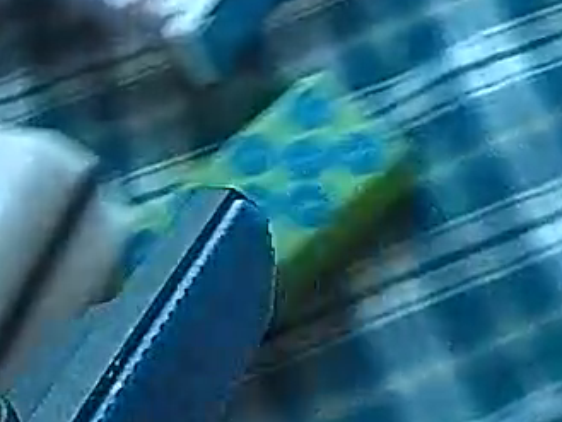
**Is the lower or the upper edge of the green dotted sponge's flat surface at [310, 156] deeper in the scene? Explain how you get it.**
Normal (right, down, forward): (-0.23, -0.43, -0.87)
Result: upper

